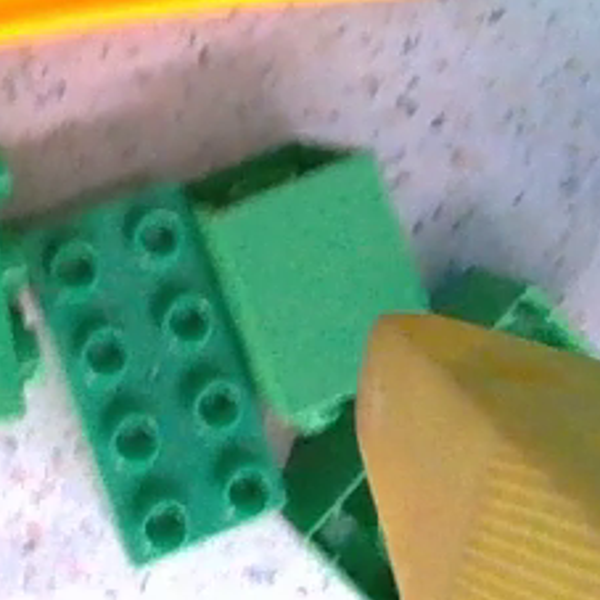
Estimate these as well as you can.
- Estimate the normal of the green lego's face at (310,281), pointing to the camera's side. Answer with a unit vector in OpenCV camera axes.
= [0.40, 0.18, -0.90]
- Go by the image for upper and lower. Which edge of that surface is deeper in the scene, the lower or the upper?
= Lower.
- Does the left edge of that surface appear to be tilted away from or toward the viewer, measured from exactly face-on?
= Toward.
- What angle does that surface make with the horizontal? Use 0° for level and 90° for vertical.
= 2 degrees.
